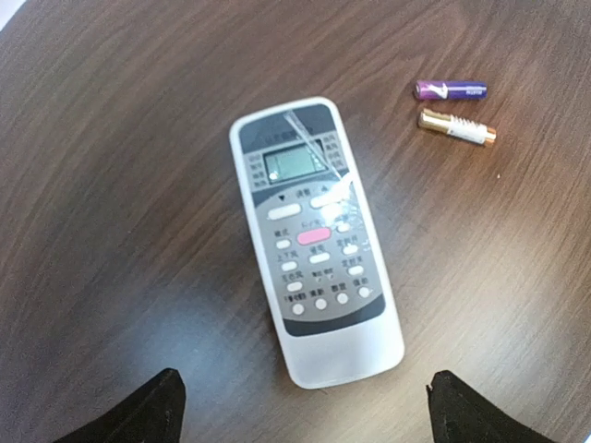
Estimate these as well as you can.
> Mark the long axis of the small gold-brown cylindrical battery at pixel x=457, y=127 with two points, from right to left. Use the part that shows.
x=495, y=139 and x=419, y=116
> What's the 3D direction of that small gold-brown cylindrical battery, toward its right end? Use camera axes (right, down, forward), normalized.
[0.97, 0.21, -0.15]
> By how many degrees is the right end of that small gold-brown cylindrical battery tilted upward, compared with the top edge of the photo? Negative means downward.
-16
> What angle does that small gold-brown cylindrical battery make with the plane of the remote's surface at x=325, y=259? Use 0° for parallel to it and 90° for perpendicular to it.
1 degree
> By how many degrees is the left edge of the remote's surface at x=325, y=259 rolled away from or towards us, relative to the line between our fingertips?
away from us by 4 degrees
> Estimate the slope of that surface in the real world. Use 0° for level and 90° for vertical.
1 degree
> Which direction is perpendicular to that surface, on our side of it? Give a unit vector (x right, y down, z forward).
[-0.10, -0.11, -0.99]
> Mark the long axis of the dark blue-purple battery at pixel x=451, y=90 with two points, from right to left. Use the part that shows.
x=487, y=91 and x=414, y=89
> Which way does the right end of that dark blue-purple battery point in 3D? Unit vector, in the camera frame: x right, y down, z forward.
[0.99, -0.11, -0.07]
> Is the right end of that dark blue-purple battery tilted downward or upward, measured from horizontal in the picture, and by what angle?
downward by 1 degree
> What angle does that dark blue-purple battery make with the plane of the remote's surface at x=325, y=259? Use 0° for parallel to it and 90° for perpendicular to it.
1 degree
